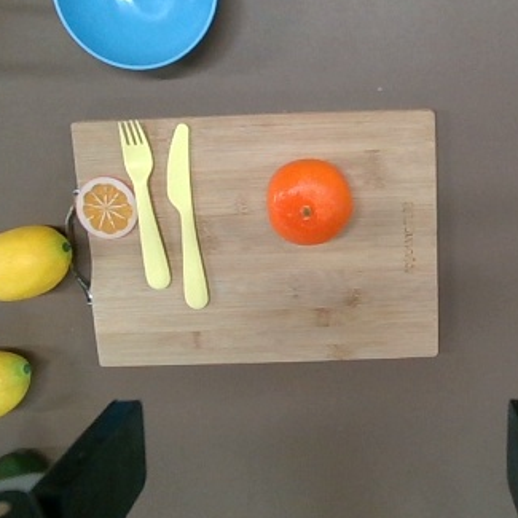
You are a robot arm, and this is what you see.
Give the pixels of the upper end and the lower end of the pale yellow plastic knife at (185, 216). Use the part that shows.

(172, 124) and (198, 308)

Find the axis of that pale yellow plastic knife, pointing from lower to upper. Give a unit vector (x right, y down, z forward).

(-0.13, -0.95, -0.27)

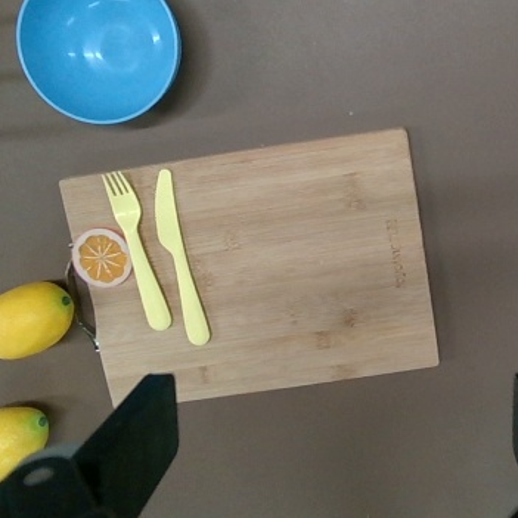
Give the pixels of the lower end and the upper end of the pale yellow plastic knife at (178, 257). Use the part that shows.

(201, 345) and (156, 171)

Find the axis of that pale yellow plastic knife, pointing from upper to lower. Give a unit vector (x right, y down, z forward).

(0.24, 0.94, 0.24)

